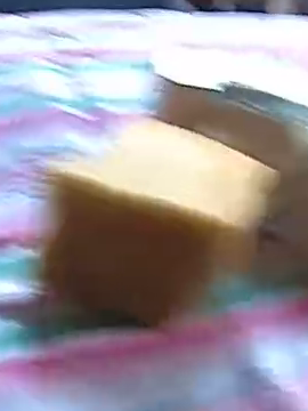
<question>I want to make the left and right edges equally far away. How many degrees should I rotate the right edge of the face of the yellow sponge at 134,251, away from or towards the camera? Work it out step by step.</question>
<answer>Normal (right, down, forward): [-0.16, 0.44, -0.88]
Result: Turn it 12° away from the camera.</answer>
